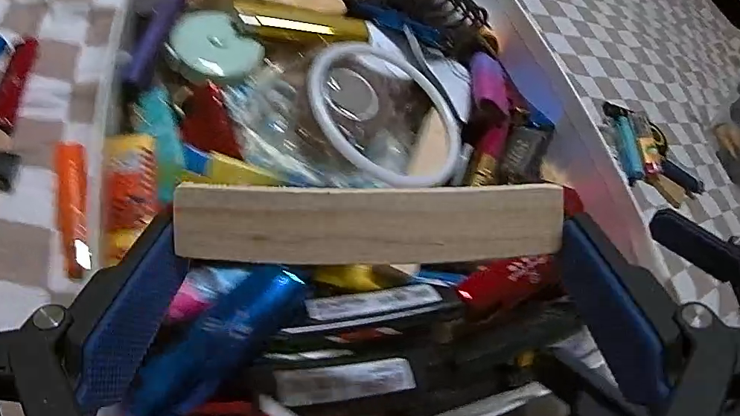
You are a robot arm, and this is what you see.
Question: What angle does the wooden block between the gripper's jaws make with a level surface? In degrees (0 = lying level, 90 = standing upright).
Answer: 16 degrees.

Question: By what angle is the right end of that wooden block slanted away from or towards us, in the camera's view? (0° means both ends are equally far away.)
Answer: 6 degrees away.

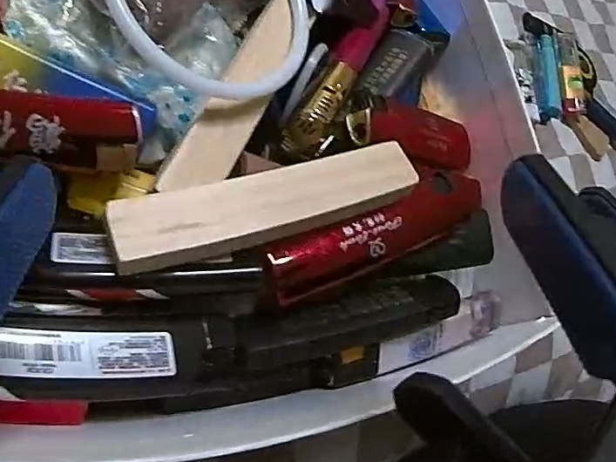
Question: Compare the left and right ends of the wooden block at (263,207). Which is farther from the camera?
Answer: Right.

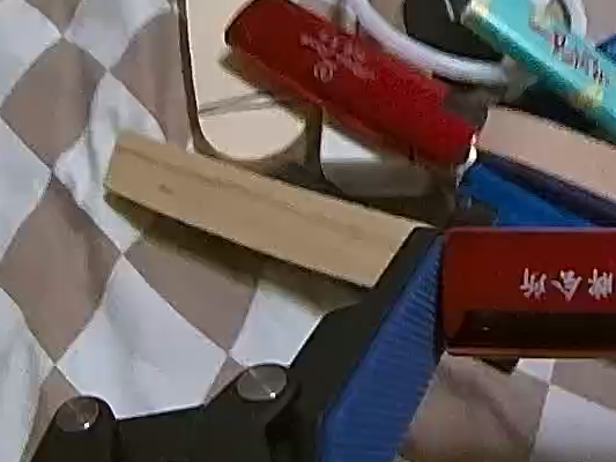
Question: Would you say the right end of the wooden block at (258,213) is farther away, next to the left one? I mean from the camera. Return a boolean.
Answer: False

